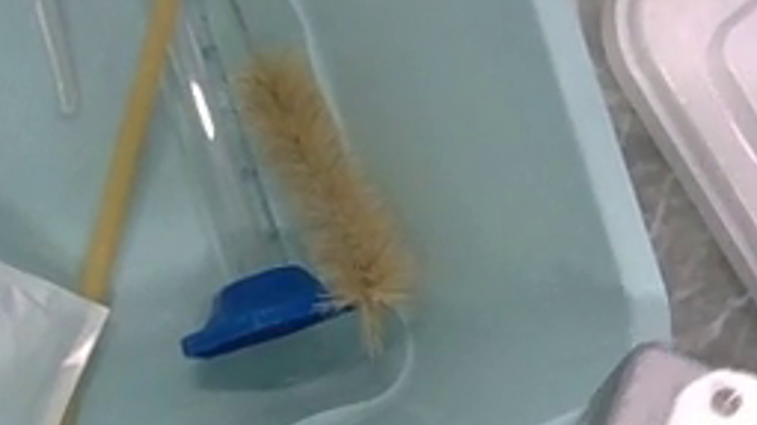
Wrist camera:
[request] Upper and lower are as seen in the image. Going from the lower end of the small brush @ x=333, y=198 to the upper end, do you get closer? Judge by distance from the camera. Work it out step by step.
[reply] Ends: upper x=260, y=54; lower x=404, y=337
Axis, lower to upper (right, down, forward): [-0.44, -0.83, 0.34]
Result: No
